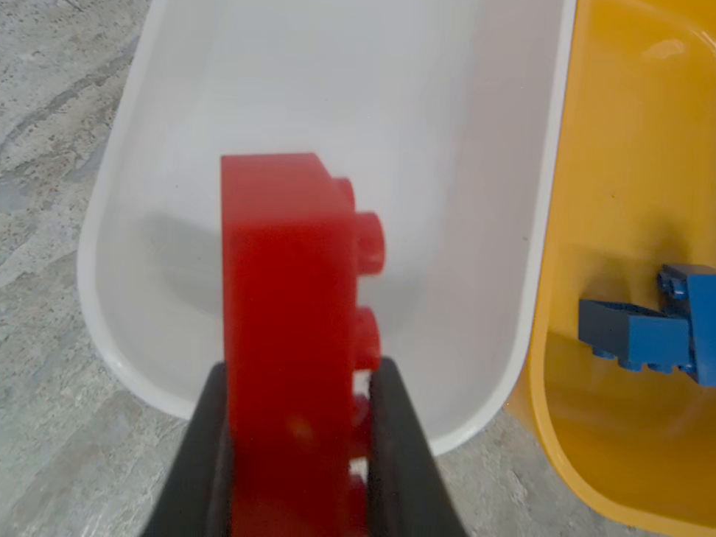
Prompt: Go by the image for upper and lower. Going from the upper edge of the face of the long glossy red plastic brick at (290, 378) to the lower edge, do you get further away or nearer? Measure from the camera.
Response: Further away

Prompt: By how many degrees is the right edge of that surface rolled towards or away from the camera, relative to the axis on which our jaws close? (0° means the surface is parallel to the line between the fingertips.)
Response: 5° away

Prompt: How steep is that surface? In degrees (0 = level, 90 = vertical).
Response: 14°

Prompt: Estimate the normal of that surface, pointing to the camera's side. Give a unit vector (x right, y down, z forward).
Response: x=0.21, y=0.36, z=-0.91

